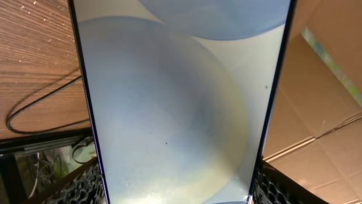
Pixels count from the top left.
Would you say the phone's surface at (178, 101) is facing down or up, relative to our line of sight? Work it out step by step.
Normal (right, down, forward): [0.00, 0.33, -0.95]
Result: Down
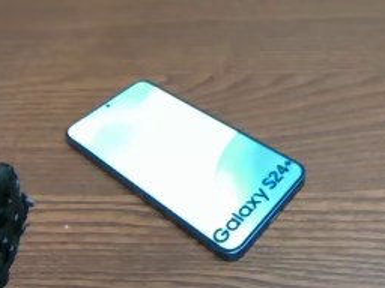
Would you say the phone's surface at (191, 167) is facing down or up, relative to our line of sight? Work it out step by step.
Normal (right, down, forward): [-0.14, -0.70, -0.70]
Result: Up
